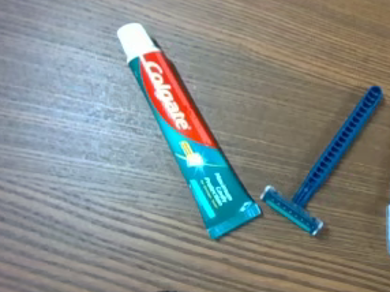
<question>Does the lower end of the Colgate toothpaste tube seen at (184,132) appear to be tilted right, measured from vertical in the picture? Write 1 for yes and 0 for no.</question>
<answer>1</answer>
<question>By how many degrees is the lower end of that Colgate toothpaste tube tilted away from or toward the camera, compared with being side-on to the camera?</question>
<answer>toward by 12°</answer>
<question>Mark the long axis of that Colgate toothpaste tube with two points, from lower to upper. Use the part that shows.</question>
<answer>(235,229) and (128,24)</answer>
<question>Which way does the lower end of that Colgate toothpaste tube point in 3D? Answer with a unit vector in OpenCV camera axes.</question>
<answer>x=0.42, y=0.89, z=-0.17</answer>
